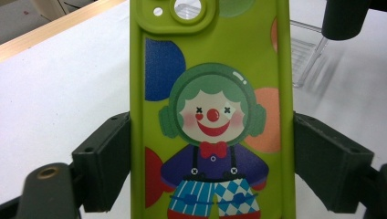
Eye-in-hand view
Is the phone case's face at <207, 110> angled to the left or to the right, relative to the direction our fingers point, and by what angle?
0°
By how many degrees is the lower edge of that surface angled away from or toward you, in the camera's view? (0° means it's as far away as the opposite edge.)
1° toward
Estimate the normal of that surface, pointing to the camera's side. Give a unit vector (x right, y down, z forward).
(0.00, -0.02, -1.00)
